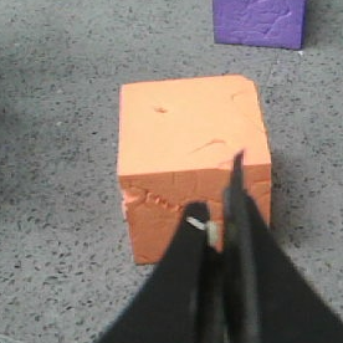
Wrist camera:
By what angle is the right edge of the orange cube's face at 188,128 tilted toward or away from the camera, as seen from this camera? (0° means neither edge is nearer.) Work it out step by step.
Normal (right, down, forward): x=-0.06, y=-0.68, z=-0.73
Result: Toward the camera by 4 degrees.
